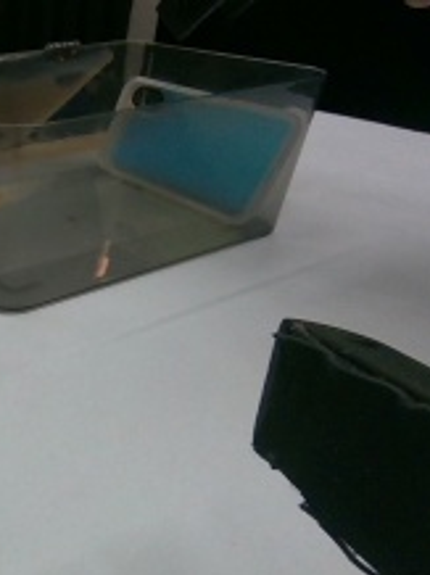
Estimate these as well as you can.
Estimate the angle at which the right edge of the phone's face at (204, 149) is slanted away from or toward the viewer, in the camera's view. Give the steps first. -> Normal (right, down, forward): (0.74, 0.46, -0.50)
Result: away from the viewer by 51 degrees
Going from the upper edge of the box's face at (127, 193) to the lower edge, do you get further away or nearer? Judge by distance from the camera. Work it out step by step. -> Normal (right, down, forward): (0.73, 0.46, -0.51)
Result: further away
